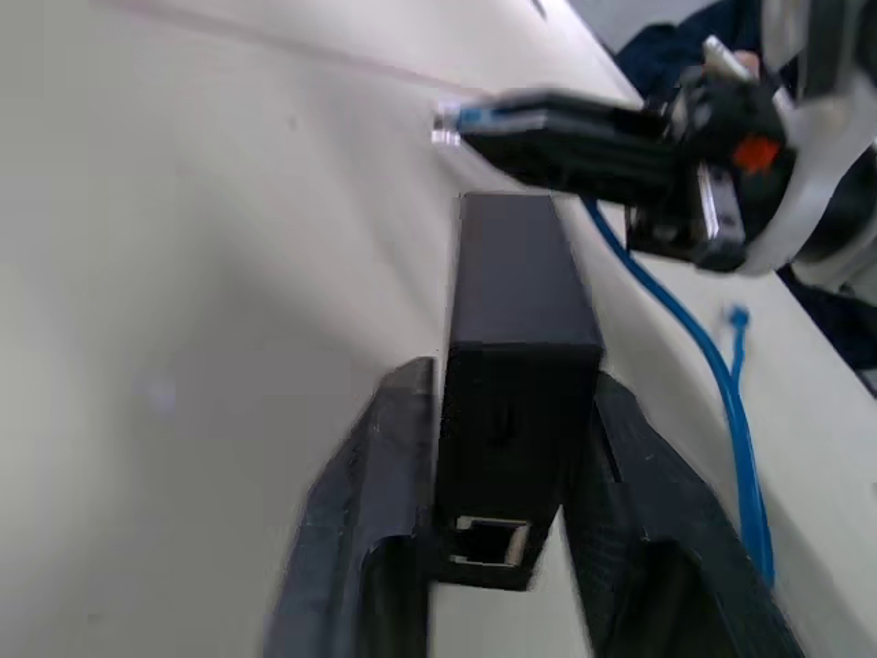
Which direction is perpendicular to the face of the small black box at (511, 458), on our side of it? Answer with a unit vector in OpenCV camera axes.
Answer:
x=-0.03, y=0.52, z=-0.85
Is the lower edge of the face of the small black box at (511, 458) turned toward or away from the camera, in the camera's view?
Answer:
away
